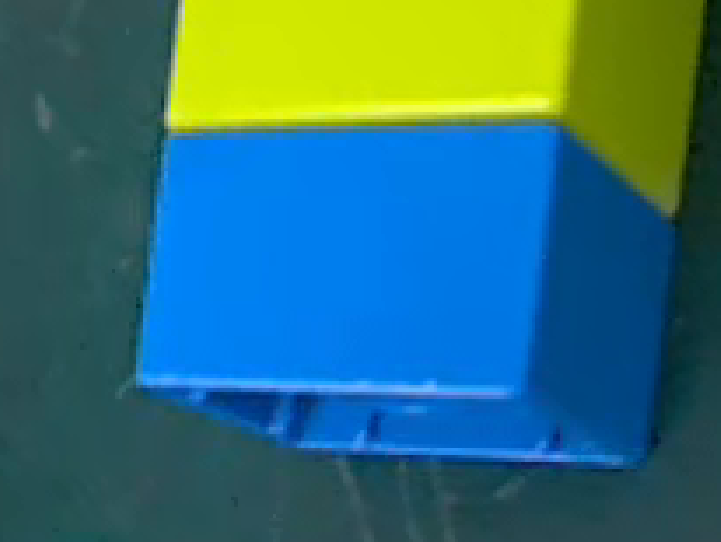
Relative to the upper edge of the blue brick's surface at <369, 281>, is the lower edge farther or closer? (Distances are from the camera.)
closer
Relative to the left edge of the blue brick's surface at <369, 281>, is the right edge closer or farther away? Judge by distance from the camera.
closer
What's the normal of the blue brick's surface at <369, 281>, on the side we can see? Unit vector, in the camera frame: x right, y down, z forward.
[-0.35, -0.24, -0.91]
